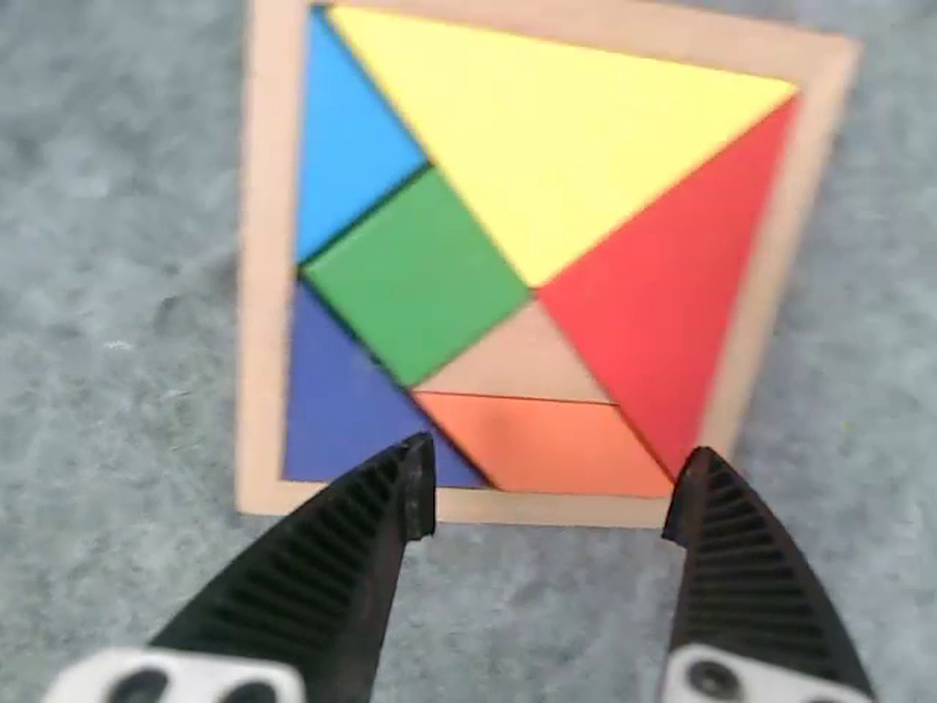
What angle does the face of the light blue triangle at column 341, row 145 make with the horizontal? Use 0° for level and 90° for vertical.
2°
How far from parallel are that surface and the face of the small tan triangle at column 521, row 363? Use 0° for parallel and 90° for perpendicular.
3°
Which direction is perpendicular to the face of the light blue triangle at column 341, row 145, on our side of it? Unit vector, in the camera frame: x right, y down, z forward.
(0.16, 0.34, -0.93)
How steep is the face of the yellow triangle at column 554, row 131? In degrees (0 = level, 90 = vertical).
1°
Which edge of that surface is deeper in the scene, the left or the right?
right
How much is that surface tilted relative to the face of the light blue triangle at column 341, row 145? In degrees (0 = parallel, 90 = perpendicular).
1°
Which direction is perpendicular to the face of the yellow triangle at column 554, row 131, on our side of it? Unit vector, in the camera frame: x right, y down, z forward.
(0.18, 0.34, -0.92)
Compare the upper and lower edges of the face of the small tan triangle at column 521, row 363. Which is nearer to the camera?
upper
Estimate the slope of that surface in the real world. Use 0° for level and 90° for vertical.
2°
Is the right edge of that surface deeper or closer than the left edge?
deeper
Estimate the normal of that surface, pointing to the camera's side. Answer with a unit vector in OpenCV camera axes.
(0.21, 0.35, -0.91)
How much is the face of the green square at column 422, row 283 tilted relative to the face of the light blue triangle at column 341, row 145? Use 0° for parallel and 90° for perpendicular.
2°
